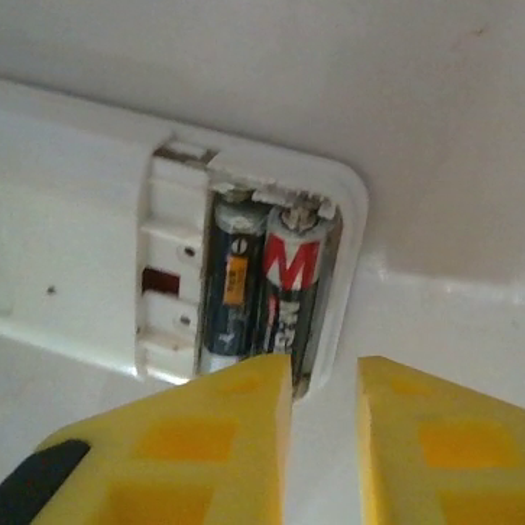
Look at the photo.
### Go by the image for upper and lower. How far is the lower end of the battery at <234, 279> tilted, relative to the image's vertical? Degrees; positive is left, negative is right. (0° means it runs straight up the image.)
4

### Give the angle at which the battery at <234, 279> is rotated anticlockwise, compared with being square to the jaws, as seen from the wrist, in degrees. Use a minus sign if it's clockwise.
-7

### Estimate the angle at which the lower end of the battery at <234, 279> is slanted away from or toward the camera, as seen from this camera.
away by 38 degrees

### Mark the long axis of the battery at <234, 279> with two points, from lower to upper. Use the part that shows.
<227, 373> and <240, 190>

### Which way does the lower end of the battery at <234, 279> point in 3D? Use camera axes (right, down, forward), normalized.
(-0.08, 0.82, 0.57)

